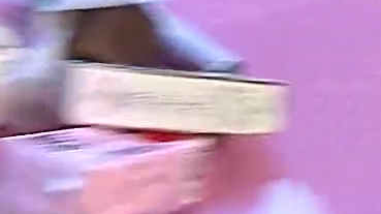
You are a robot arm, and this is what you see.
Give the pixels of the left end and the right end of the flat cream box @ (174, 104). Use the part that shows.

(61, 93) and (288, 112)

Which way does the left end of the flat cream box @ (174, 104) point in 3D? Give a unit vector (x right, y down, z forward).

x=-0.94, y=-0.08, z=-0.32

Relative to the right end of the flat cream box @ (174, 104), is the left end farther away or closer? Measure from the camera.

Closer.

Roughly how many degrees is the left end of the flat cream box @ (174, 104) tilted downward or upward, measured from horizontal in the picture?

5 degrees up.

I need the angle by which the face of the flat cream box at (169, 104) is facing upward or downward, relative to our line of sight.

2 degrees up.

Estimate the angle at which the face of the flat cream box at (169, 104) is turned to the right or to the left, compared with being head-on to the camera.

17 degrees right.

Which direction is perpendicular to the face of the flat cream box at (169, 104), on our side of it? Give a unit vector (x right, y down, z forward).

x=0.32, y=-0.04, z=-0.95

